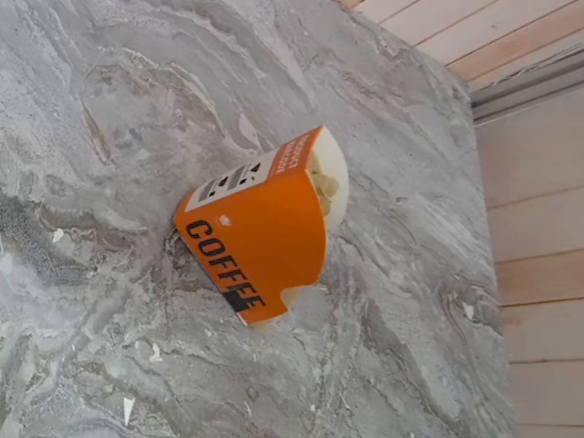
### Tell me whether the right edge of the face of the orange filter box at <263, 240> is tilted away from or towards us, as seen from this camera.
towards us

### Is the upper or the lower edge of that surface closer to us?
the upper edge

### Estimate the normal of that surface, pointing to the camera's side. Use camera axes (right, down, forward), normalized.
(-0.27, 0.56, -0.79)

